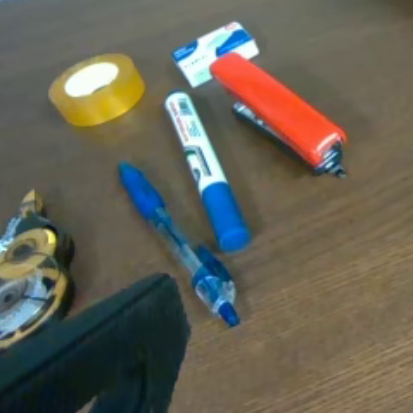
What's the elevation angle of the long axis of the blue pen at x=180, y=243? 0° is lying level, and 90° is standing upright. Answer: 1°
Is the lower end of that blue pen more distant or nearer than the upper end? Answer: nearer
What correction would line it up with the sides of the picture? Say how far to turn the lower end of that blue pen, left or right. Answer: turn it left by 39°
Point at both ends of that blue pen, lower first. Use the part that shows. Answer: x=242, y=320 and x=117, y=164
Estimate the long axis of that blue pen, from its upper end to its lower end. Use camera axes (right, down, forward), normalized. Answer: x=0.45, y=0.53, z=-0.72
